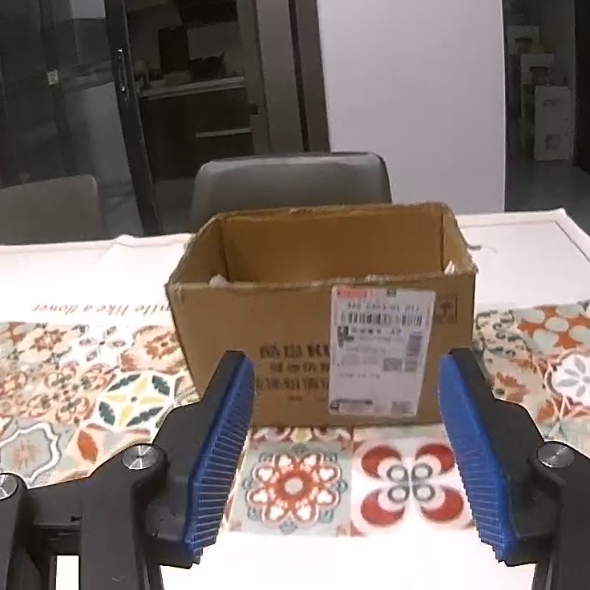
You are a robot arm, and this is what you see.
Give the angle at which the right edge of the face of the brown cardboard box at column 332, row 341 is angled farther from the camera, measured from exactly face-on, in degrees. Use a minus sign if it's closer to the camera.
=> -5
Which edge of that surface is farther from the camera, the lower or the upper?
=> Lower
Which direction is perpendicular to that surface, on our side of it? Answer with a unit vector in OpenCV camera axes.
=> x=-0.14, y=0.52, z=-0.84
